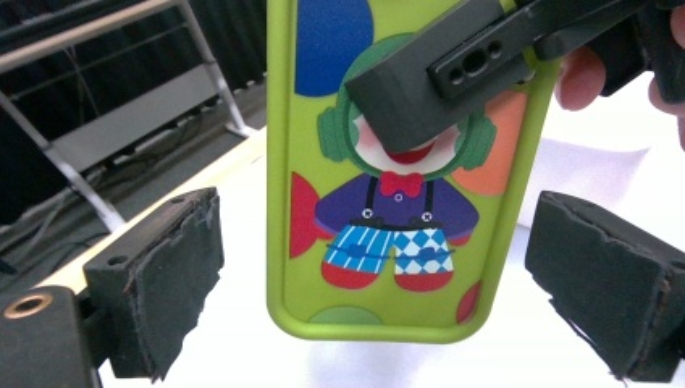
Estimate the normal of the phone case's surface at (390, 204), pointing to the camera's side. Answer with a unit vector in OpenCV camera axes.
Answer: (0.00, 0.36, -0.93)
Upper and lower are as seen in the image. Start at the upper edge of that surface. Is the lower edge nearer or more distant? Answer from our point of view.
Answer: More distant.
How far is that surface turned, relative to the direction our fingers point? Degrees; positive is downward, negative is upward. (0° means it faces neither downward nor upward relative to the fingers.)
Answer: 4
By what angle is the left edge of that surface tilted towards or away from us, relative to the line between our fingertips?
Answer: 0°.
